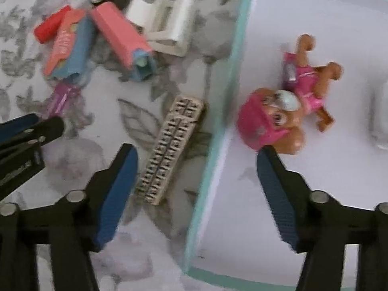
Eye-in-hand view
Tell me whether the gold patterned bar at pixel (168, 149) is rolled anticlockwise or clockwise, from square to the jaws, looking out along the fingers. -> clockwise
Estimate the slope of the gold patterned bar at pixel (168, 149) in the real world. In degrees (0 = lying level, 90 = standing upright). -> 1 deg
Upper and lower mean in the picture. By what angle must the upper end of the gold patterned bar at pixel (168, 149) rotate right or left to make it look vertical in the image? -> turn it left by 23 deg
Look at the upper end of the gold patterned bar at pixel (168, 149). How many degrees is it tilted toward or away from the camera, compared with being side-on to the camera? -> toward the camera by 6 deg
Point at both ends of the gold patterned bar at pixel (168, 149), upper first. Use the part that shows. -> (191, 96) and (146, 203)
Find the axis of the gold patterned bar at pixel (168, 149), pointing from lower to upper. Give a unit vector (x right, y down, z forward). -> [0.39, -0.92, -0.04]
